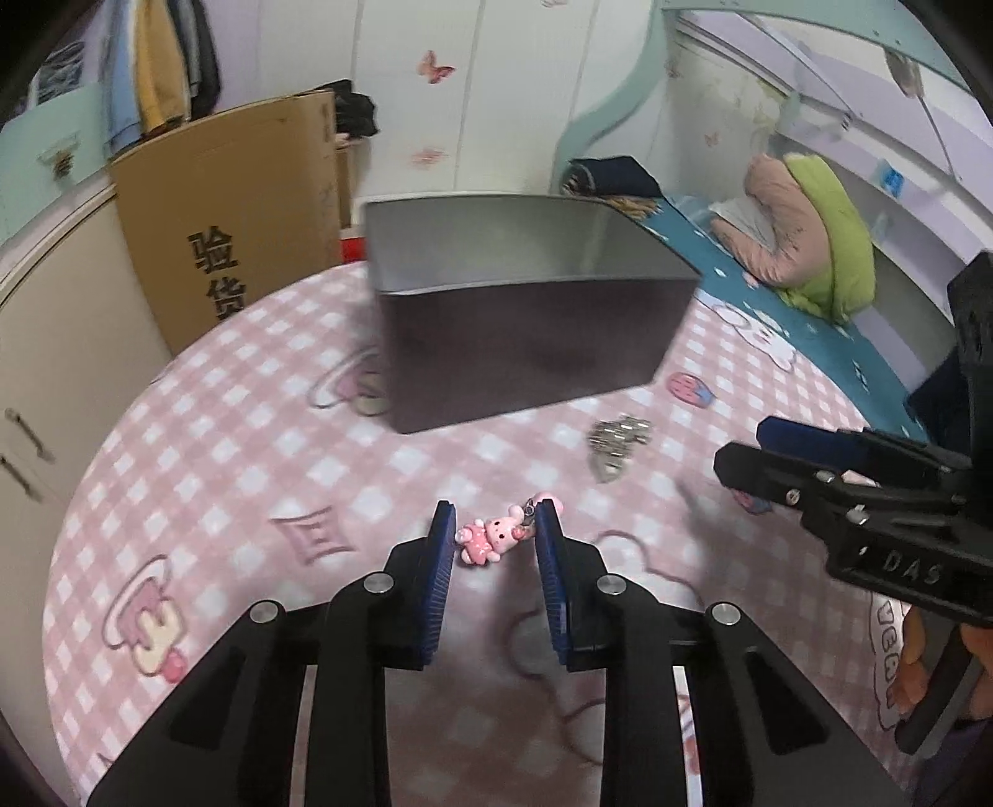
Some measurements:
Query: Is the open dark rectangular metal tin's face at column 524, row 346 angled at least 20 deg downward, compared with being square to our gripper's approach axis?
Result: yep
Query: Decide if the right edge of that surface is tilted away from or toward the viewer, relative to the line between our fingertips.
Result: away from the viewer
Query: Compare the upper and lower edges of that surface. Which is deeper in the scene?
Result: the lower edge
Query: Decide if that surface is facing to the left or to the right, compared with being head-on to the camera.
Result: to the right
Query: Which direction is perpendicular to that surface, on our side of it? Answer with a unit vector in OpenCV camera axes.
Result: x=0.33, y=0.73, z=-0.60
